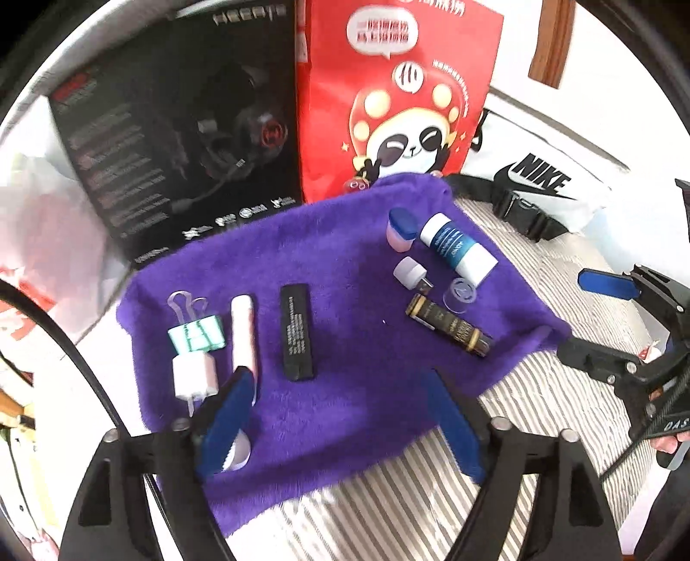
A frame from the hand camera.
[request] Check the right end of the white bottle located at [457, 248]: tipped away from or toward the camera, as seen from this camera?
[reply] toward
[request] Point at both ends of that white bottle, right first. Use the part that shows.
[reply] [486, 276] and [427, 222]
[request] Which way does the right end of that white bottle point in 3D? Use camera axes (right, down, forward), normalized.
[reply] [0.61, 0.67, -0.42]
